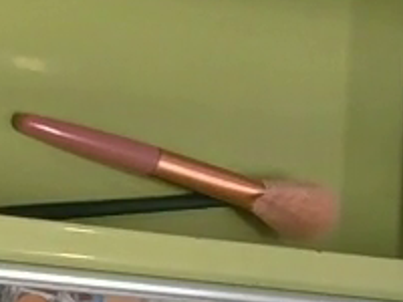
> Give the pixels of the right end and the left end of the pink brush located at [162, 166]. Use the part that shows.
[337, 220] and [12, 118]
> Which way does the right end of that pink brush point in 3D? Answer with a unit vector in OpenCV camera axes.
x=0.80, y=0.31, z=0.51
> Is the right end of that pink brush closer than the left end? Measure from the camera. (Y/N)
N
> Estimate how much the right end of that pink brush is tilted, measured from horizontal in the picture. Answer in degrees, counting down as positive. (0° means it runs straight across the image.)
17
